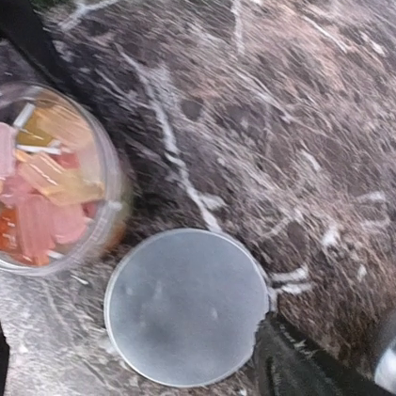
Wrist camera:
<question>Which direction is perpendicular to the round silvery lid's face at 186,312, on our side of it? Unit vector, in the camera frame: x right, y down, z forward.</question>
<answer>[0.08, -0.26, -0.96]</answer>
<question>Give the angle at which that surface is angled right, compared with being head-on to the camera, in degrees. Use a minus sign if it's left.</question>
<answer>3</answer>
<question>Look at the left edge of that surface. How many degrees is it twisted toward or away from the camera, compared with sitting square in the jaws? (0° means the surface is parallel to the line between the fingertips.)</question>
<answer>6° away</answer>
